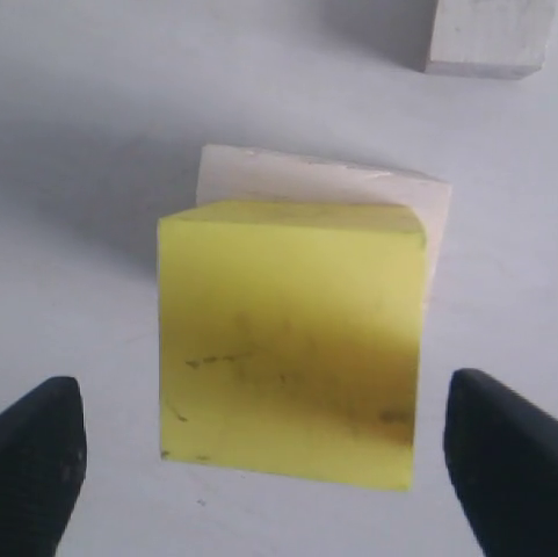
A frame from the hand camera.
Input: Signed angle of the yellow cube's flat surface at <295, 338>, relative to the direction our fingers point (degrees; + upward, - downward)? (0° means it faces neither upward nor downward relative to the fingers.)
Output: 11
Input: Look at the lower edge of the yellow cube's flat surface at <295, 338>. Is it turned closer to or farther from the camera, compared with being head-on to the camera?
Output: Farther
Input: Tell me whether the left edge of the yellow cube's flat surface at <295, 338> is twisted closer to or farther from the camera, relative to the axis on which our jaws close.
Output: Farther
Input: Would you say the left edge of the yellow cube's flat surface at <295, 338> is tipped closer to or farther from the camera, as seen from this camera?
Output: Farther
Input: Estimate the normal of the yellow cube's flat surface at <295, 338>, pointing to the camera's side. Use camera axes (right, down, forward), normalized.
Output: [-0.17, 0.18, -0.97]
